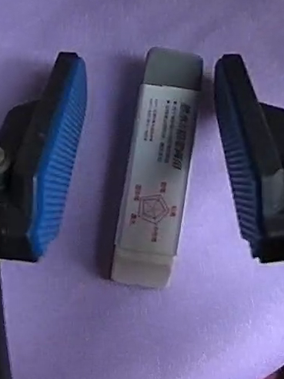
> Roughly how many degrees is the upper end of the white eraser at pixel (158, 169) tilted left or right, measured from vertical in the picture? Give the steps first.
Ends: upper (177, 50); lower (138, 287)
Result: 9 degrees right.
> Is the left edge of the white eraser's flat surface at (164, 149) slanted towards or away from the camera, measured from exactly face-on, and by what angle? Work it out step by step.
Normal (right, down, forward): x=0.00, y=0.00, z=-1.00
Result: 3 degrees towards the camera.
